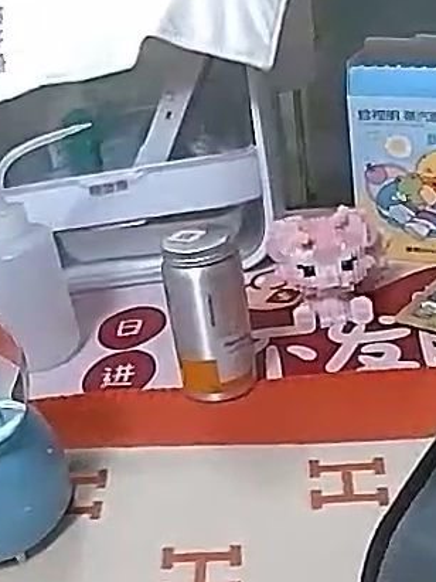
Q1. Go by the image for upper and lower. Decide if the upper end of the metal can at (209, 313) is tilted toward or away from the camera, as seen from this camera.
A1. Toward.

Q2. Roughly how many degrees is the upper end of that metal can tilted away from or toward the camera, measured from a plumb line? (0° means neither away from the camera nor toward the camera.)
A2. 7° away.

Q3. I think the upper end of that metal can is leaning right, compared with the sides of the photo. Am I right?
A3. No.

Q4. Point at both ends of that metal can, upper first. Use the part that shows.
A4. (195, 226) and (224, 400)

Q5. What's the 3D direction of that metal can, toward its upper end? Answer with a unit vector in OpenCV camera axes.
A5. [-0.15, -0.92, -0.36]

